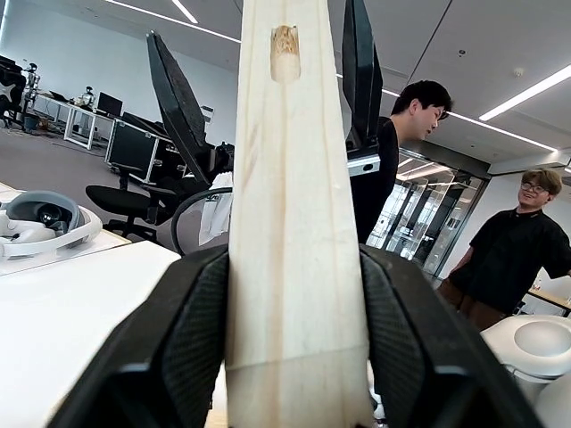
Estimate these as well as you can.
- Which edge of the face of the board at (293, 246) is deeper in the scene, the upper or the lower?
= the upper edge
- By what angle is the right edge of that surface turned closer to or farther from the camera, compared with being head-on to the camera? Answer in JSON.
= {"direction": "closer", "degrees": 1}
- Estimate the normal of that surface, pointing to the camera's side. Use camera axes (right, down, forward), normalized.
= (-0.05, -0.42, -0.91)
